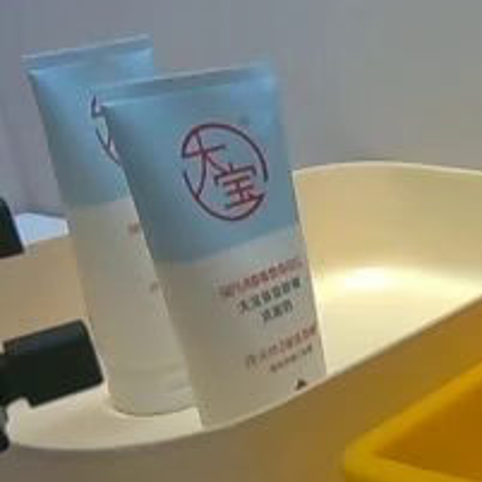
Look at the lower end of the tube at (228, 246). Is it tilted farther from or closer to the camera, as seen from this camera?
Farther.

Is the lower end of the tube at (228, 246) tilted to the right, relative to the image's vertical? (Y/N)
Y

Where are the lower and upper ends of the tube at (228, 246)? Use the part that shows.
(269, 411) and (185, 72)

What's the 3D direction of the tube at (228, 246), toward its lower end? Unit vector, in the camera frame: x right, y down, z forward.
x=0.18, y=0.93, z=0.33

